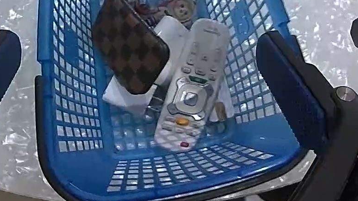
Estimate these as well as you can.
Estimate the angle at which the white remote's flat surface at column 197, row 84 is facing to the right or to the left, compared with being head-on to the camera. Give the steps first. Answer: Normal (right, down, forward): x=0.15, y=0.12, z=-0.98
Result: To the right by 13°.
